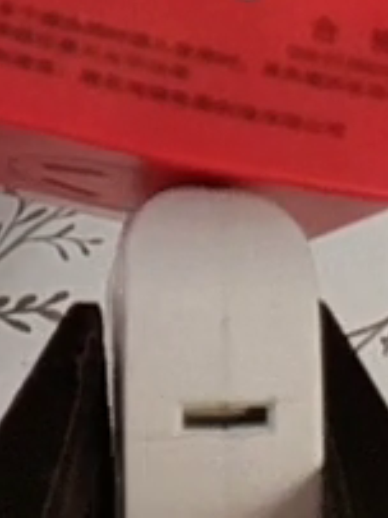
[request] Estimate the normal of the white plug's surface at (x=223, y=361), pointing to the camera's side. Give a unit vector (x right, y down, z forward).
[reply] x=0.09, y=-0.13, z=-0.99
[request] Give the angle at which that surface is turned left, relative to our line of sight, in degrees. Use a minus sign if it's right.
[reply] -7
